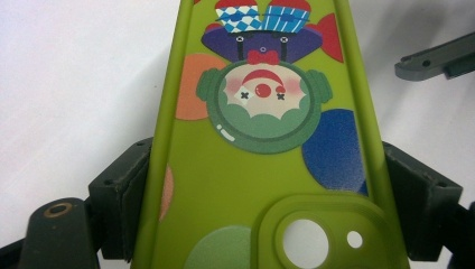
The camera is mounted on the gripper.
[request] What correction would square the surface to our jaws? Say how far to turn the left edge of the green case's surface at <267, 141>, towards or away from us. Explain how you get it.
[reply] Normal (right, down, forward): [-0.02, -0.41, -0.91]
Line between the fingertips: [1.00, 0.00, 0.00]
Result: Turn it towards us by 1°.
